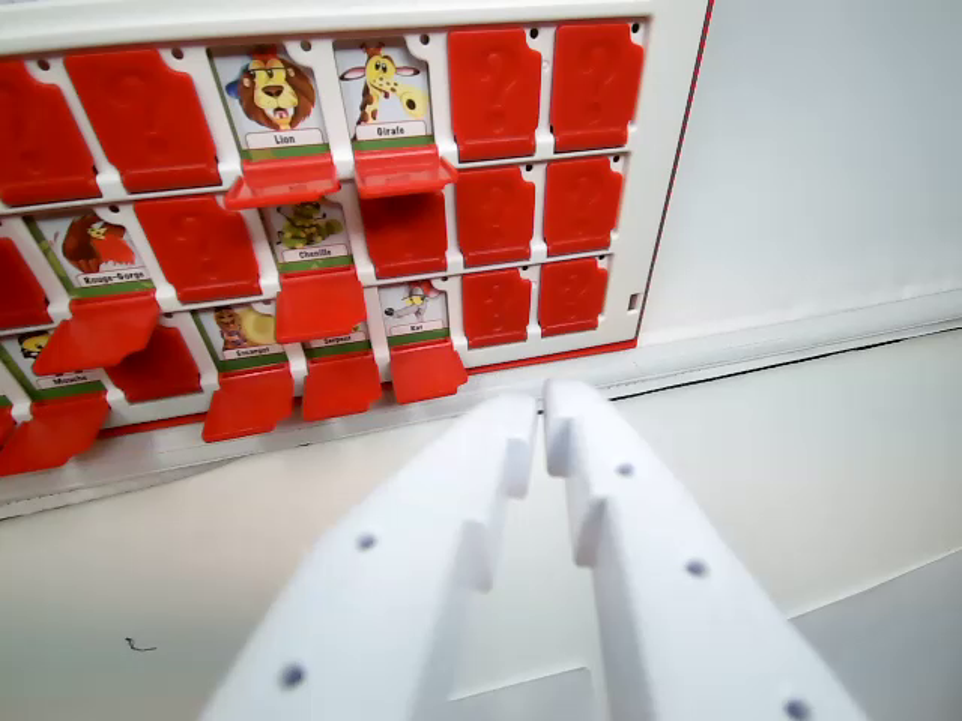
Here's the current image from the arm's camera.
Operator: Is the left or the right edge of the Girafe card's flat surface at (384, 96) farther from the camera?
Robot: right
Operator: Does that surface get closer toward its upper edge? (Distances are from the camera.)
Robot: yes
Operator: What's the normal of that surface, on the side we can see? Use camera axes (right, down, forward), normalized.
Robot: [0.28, 0.68, -0.67]
